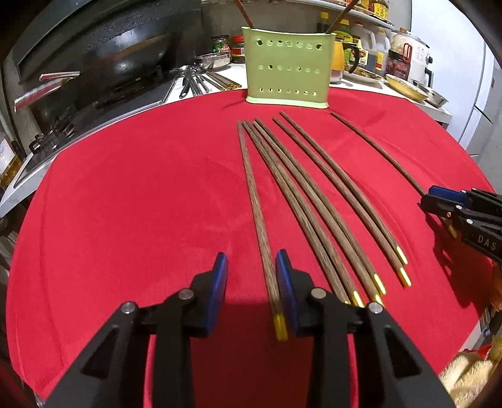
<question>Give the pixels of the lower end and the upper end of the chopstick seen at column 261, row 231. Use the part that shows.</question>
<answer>column 282, row 340 and column 238, row 121</answer>
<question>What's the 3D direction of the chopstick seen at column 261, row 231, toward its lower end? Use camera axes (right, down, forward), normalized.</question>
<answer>(0.15, 0.78, -0.61)</answer>
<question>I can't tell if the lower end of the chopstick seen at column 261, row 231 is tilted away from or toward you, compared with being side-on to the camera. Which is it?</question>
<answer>Toward</answer>
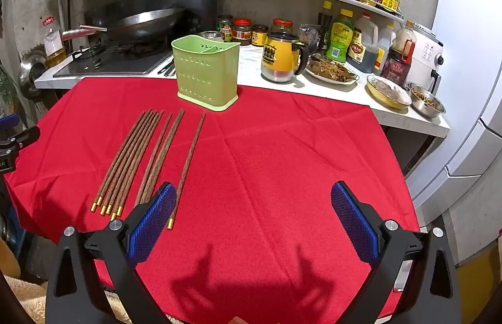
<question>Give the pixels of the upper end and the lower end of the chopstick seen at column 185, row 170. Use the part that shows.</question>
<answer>column 204, row 112 and column 170, row 230</answer>
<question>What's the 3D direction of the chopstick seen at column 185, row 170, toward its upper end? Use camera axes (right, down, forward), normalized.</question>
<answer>(0.03, -0.78, 0.62)</answer>
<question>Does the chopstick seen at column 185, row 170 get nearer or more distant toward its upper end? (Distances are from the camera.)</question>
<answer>More distant</answer>
